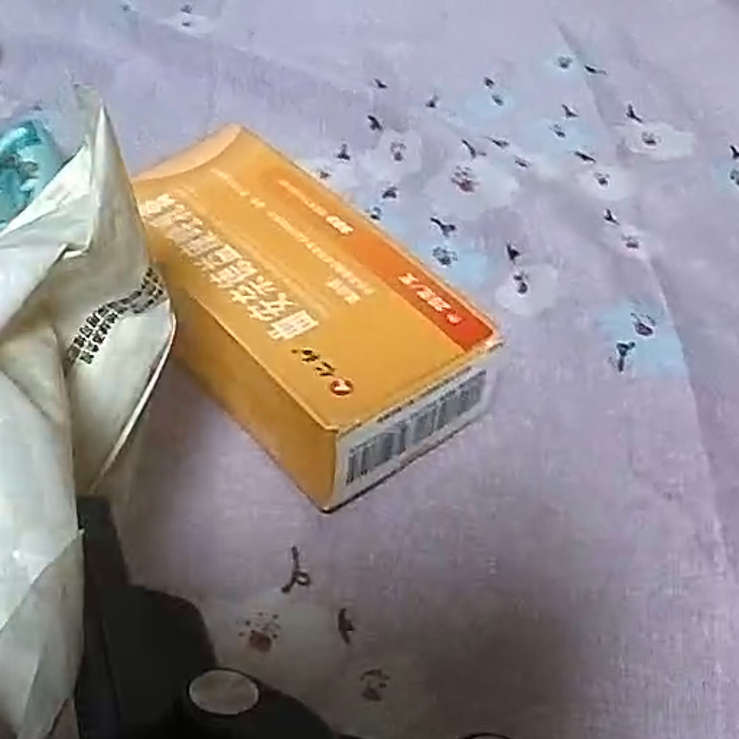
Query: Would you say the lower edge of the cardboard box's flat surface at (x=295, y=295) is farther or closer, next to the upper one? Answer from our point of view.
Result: Closer.
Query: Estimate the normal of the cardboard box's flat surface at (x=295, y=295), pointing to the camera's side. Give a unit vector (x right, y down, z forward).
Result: (-0.01, -0.70, -0.71)
